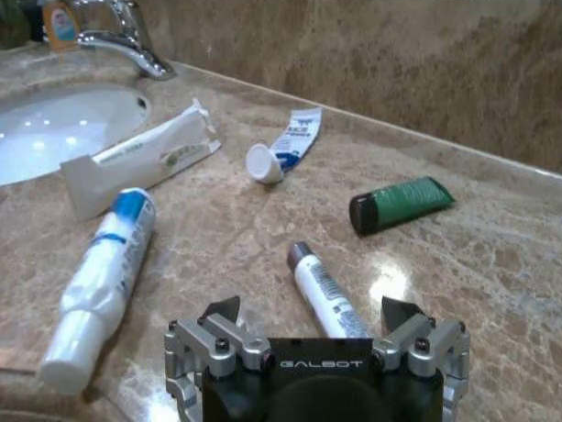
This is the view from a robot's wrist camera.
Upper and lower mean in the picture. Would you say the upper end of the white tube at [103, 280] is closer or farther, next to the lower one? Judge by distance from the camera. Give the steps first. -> Ends: upper [143, 190]; lower [55, 390]
Axis, lower to upper (right, down, forward): x=-0.04, y=-0.61, z=0.79
Result: Farther
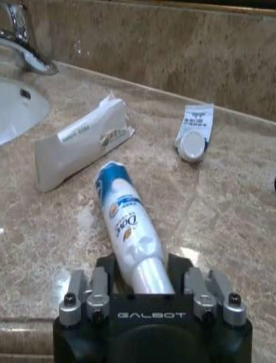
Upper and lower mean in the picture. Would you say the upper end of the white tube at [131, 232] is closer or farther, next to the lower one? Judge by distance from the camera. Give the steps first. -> Ends: upper [107, 163]; lower [156, 304]
Axis, lower to upper (right, down, forward): x=-0.35, y=-0.62, z=0.70
Result: Farther
